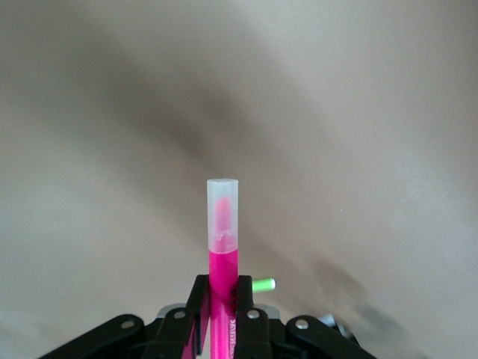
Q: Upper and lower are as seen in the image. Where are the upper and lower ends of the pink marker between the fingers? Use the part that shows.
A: (223, 179) and (223, 358)
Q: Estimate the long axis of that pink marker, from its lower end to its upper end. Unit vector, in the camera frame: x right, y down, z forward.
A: (0.00, -1.00, 0.00)
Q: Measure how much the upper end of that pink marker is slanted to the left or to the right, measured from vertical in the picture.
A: 0 deg.
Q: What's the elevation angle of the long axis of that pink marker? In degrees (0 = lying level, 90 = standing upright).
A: 31 deg.
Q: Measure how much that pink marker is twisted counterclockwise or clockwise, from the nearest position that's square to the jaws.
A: 1 deg CW.
